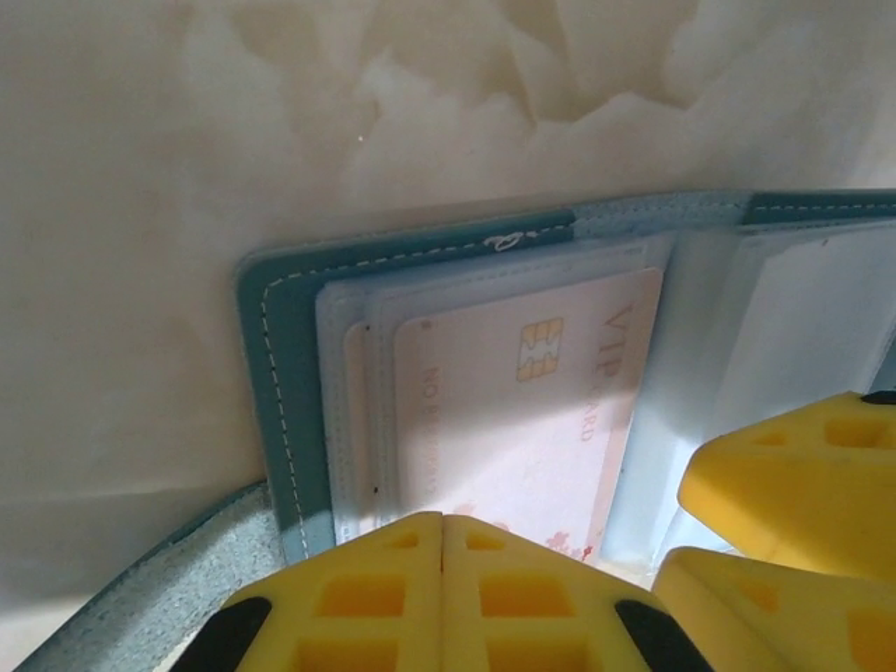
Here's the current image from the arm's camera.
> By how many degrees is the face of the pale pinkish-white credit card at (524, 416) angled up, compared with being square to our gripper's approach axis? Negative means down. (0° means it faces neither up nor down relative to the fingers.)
-2
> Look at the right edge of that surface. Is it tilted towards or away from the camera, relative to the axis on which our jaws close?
away from the camera
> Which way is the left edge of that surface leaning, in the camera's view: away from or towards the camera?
towards the camera
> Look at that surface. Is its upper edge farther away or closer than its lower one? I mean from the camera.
closer
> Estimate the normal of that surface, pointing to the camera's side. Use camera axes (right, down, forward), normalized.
(0.47, 0.41, -0.78)
